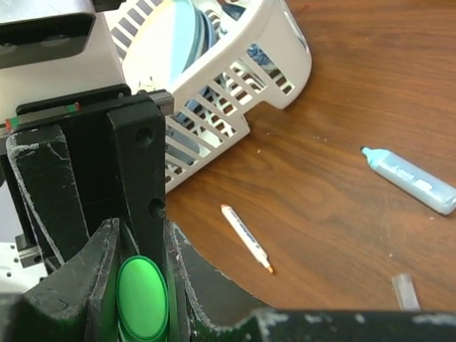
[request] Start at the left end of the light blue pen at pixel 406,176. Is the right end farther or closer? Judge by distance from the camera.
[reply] Closer
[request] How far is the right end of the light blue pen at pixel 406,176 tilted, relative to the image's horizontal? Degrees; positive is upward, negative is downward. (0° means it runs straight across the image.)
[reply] -33
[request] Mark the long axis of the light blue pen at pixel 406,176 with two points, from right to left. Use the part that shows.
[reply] 455,208 and 362,147
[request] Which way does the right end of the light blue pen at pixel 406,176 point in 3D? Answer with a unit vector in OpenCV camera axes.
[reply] (0.50, 0.54, -0.68)
